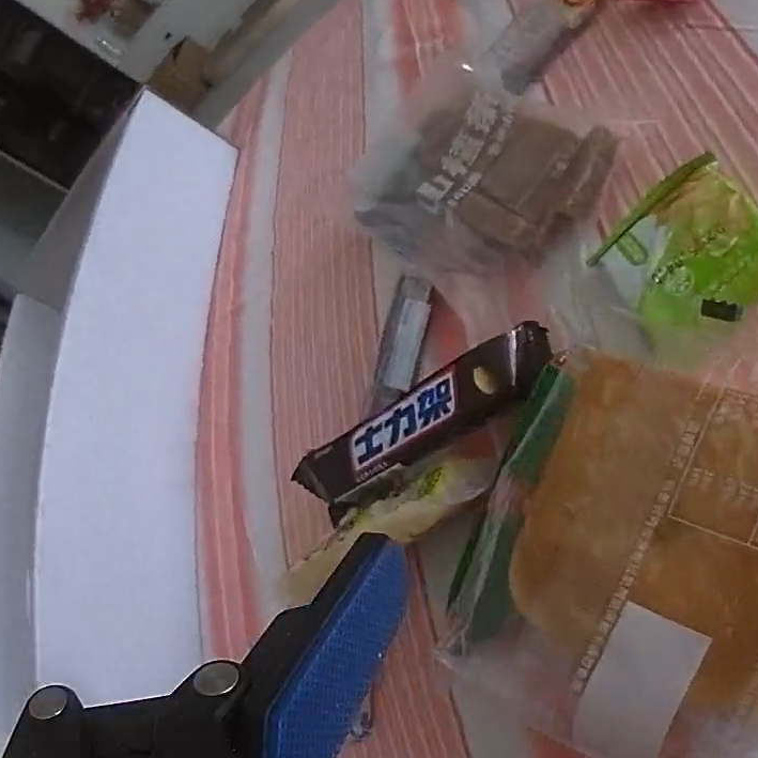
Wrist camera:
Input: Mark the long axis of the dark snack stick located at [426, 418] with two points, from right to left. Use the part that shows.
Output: [553, 343] and [301, 494]
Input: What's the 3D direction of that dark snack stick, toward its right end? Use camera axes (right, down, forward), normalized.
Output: (0.75, -0.48, -0.46)
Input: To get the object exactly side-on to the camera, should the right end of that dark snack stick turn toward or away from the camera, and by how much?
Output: turn it 27 degrees away from the camera
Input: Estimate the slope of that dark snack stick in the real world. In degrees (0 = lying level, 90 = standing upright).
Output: 6 degrees
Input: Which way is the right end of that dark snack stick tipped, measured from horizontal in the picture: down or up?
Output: up
